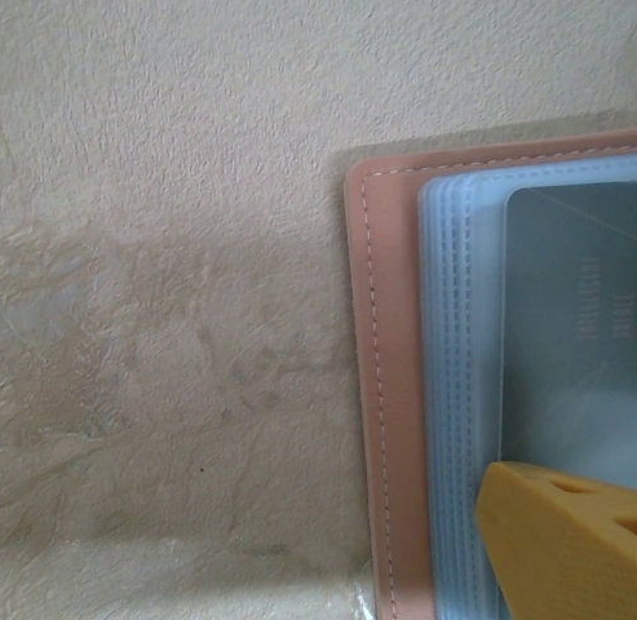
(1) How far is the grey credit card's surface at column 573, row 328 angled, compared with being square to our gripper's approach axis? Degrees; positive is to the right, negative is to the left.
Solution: -1
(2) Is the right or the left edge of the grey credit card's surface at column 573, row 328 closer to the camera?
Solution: Left
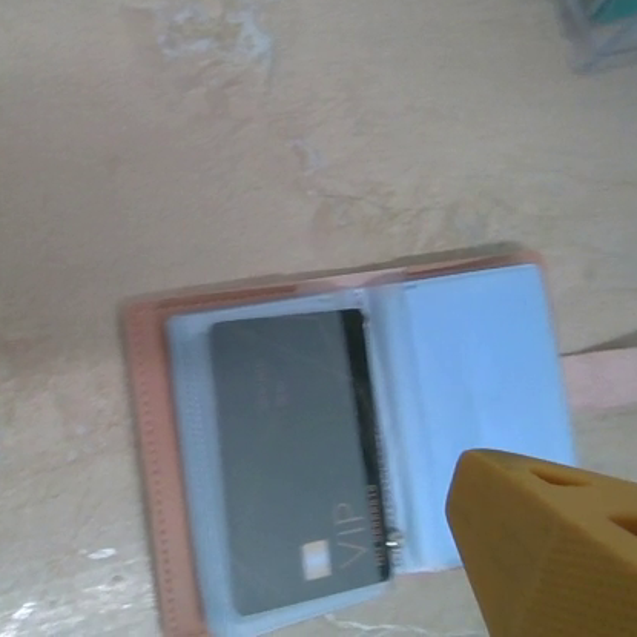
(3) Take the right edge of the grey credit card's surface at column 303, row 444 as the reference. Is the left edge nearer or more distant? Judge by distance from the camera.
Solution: Nearer
